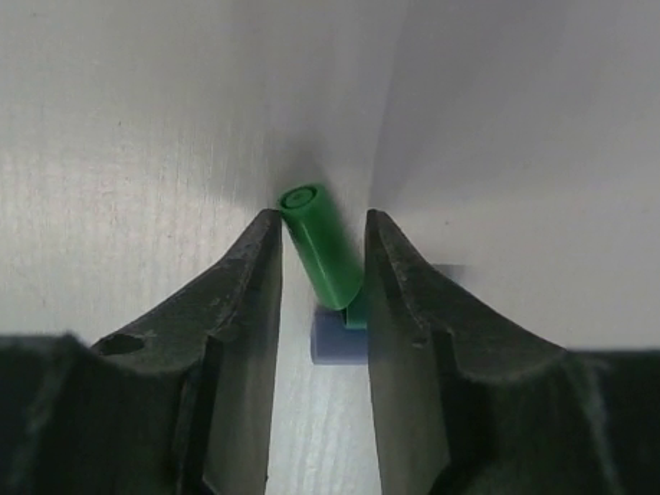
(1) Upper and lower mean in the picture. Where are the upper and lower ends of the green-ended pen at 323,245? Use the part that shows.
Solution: 299,186 and 347,306
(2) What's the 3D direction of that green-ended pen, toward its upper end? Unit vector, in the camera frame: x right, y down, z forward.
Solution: x=-0.32, y=-0.80, z=-0.50
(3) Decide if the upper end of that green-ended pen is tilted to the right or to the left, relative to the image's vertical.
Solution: Left.
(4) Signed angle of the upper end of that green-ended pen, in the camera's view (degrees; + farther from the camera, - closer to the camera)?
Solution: -30
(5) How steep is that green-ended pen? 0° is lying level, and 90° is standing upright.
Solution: 4°.
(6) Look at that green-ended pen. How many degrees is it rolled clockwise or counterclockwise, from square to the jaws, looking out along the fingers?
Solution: CCW by 22°.
